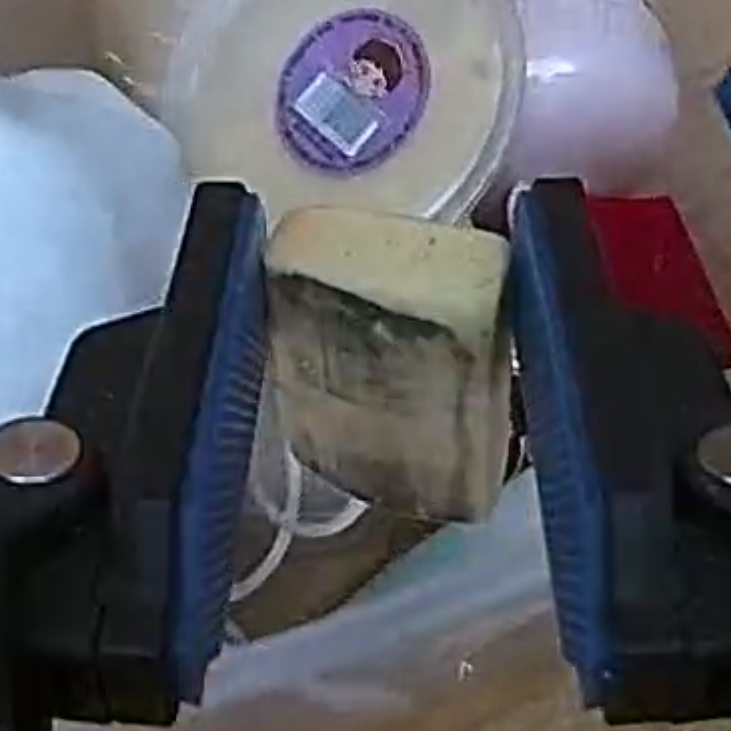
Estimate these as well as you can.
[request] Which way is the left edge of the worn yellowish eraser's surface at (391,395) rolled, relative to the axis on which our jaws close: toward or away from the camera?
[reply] Away from the camera
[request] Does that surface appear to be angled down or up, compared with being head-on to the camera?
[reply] Down
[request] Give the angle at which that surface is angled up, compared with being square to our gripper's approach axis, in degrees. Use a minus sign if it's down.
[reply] -2
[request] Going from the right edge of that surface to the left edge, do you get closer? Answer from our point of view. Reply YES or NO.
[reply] NO
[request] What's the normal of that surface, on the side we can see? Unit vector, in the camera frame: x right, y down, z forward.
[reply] [-0.43, 0.56, -0.71]
